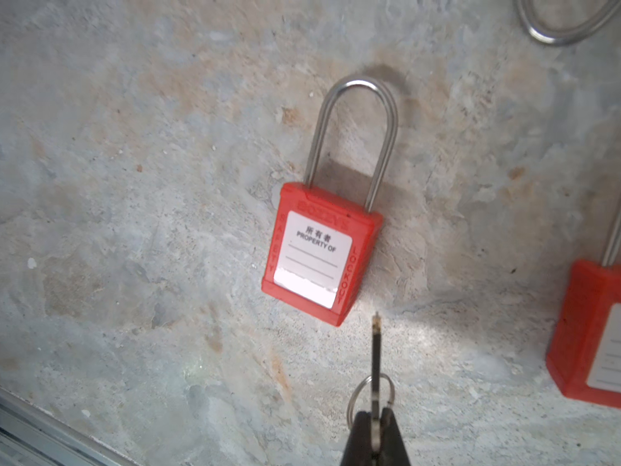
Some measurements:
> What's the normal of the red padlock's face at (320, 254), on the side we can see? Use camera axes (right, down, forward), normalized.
(-0.42, 0.19, -0.89)
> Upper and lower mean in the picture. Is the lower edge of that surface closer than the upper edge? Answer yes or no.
no
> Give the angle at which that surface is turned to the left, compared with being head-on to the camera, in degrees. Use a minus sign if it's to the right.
24
